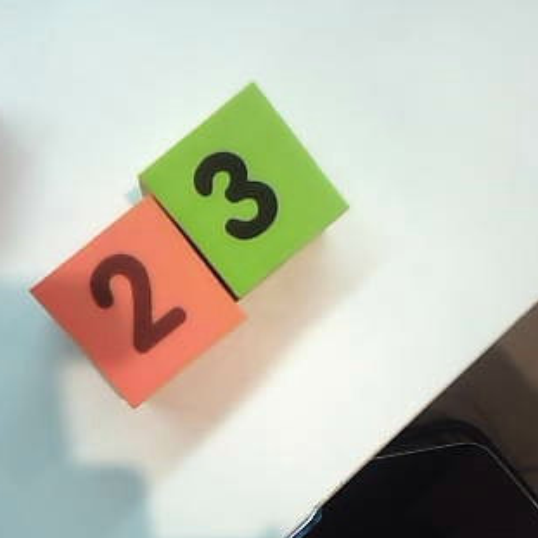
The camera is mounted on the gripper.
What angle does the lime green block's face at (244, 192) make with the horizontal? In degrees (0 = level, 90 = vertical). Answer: 1 deg
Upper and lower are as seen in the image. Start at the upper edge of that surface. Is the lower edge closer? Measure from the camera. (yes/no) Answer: yes
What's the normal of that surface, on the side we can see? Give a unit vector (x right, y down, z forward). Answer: [0.13, -0.10, -0.99]
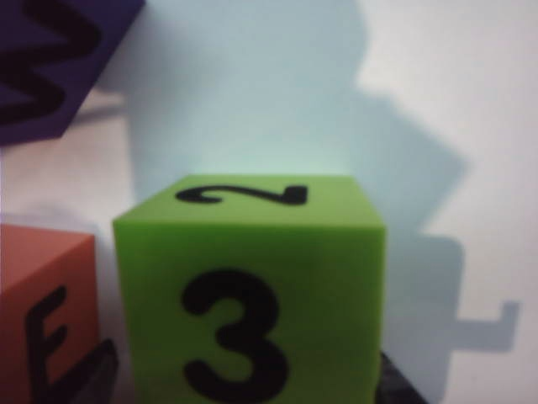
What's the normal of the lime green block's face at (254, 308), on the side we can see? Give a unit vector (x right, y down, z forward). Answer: [-0.09, 0.24, -0.97]
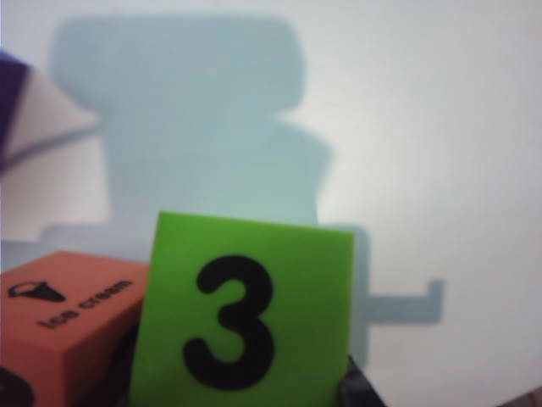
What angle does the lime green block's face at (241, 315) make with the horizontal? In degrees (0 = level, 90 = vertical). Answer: 28 deg
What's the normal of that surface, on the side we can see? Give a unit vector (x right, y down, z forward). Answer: [0.02, -0.26, -0.97]
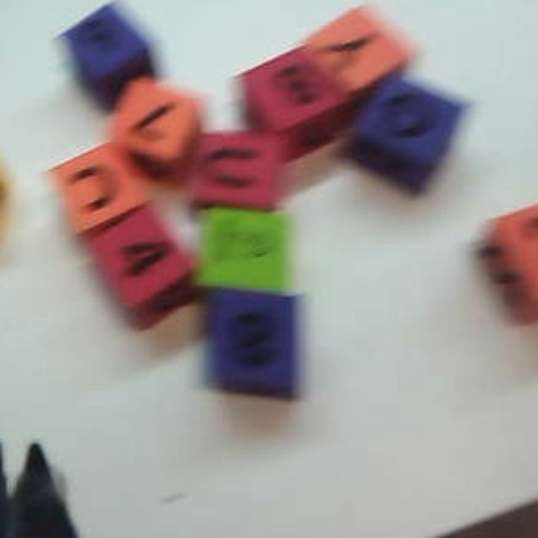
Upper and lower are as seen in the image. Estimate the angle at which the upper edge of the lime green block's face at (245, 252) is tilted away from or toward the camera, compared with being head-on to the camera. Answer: 21 deg away
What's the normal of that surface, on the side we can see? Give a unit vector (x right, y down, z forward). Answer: [0.03, -0.34, -0.94]
